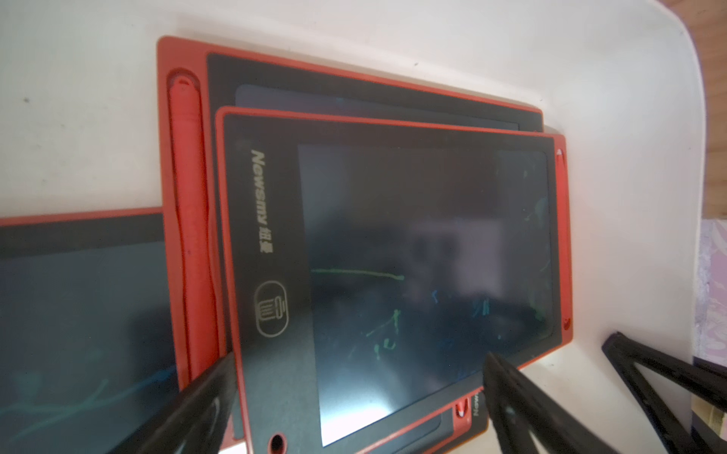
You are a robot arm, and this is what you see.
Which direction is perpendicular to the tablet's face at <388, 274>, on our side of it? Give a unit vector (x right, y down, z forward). x=0.45, y=0.02, z=-0.89
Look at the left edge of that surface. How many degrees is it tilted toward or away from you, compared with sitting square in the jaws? toward me by 26 deg
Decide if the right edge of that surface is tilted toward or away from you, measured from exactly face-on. away from me
